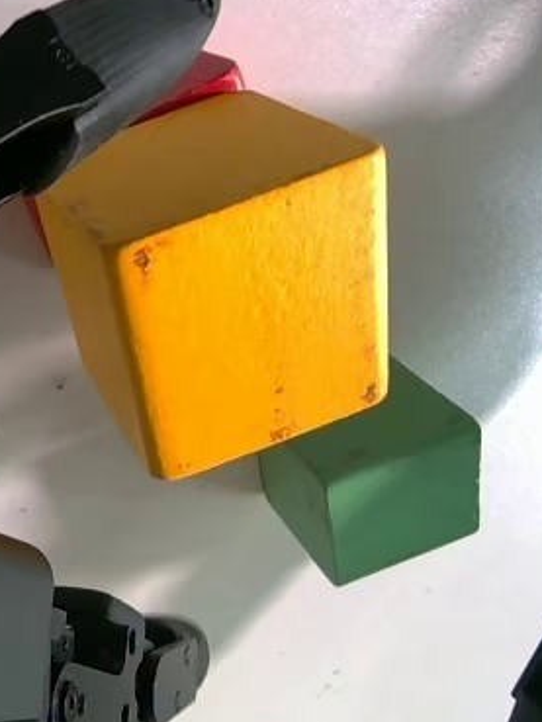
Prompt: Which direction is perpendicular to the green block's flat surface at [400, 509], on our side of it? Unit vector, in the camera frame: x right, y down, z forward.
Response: x=0.44, y=0.45, z=-0.77

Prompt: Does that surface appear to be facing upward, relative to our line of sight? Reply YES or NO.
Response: NO

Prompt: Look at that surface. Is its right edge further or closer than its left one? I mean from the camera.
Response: further

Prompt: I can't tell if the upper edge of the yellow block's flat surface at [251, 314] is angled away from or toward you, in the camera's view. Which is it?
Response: toward me

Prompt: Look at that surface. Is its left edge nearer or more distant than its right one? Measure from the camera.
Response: nearer

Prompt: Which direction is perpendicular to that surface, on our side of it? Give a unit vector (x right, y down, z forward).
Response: x=0.48, y=0.45, z=-0.75

